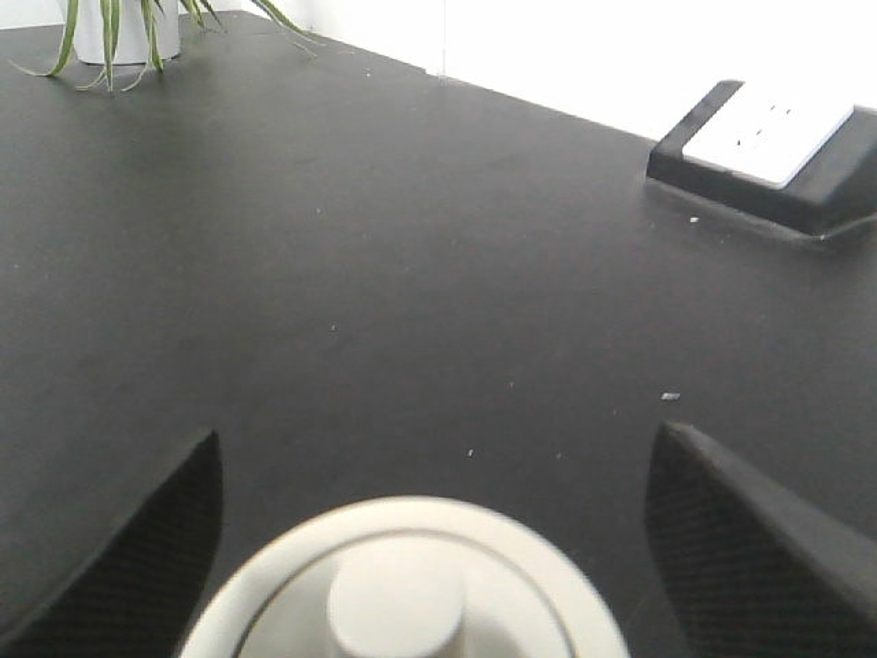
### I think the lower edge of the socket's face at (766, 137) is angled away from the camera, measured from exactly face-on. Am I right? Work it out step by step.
Normal (right, down, forward): (-0.44, -0.55, -0.71)
Result: no

